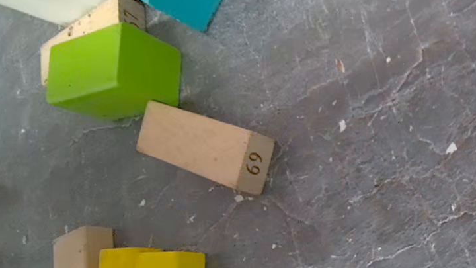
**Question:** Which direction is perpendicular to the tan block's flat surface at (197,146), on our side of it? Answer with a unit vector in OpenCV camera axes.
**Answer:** x=-0.76, y=-0.23, z=-0.61

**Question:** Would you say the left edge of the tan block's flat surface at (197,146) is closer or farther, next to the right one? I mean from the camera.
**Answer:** Farther.

